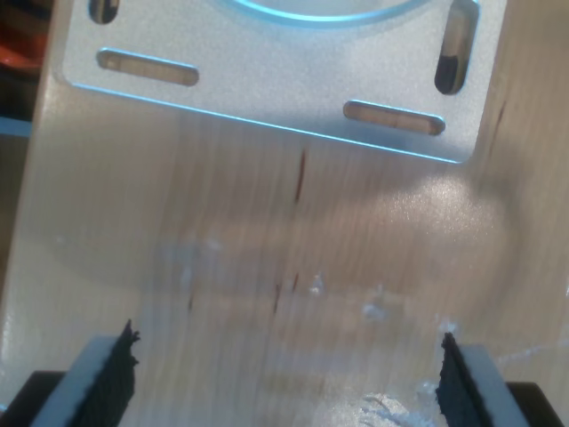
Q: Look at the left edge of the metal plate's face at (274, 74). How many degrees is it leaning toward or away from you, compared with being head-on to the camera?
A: away by 1 degree
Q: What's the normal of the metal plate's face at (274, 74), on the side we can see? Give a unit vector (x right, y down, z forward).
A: x=0.00, y=0.11, z=-0.99
